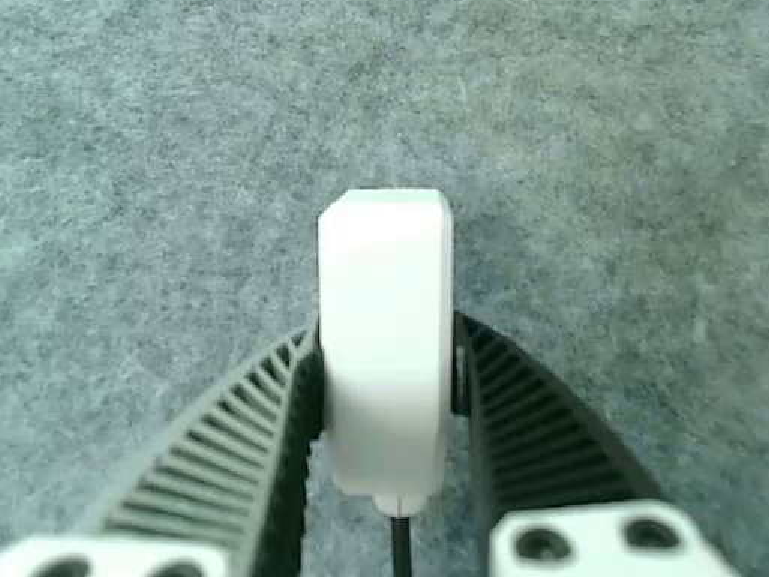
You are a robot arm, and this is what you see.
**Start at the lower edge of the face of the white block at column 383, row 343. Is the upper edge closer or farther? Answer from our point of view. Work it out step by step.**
Normal (right, down, forward): [-0.11, 0.21, -0.97]
Result: Closer

